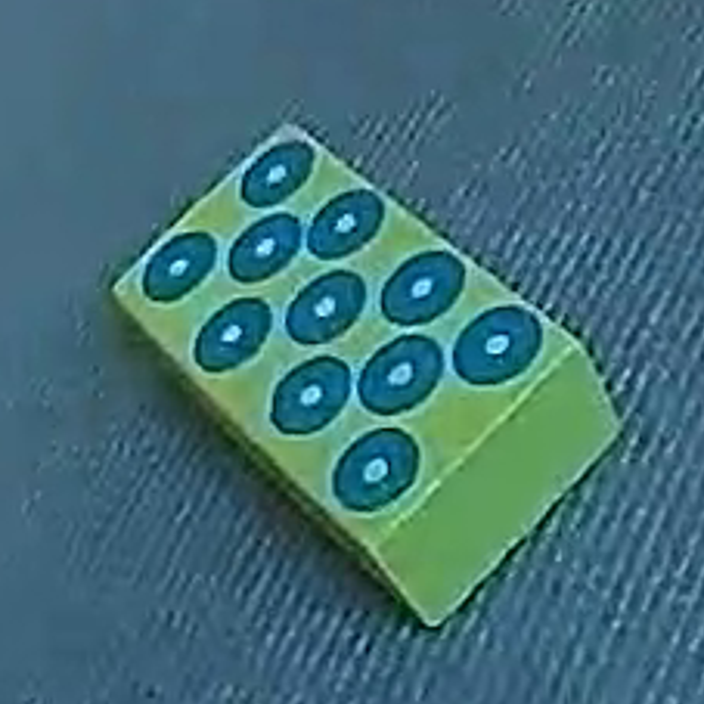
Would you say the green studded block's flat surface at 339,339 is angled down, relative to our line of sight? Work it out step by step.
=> Normal (right, down, forward): [-0.42, -0.62, -0.66]
Result: no
